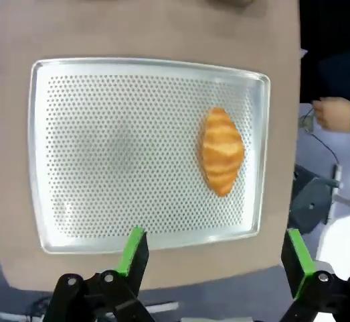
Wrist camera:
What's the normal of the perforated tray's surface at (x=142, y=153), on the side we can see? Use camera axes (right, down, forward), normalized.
(0.22, 0.15, -0.96)
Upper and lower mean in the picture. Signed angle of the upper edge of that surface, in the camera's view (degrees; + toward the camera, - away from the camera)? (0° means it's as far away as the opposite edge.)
7
